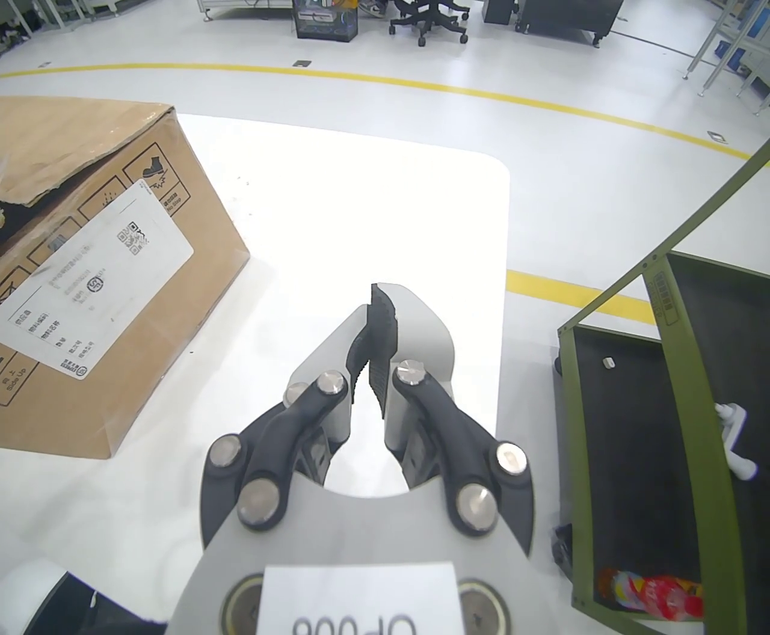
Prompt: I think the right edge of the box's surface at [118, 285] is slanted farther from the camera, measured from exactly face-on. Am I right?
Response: yes

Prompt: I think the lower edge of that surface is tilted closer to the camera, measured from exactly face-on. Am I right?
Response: no

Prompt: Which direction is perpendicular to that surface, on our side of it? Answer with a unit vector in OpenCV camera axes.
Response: [0.95, 0.30, -0.12]

